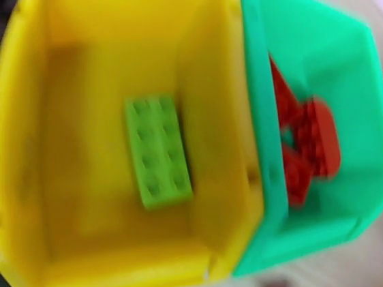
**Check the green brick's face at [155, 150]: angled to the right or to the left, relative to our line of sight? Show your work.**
Normal (right, down, forward): (0.30, -0.22, -0.93)
Result: To the right.

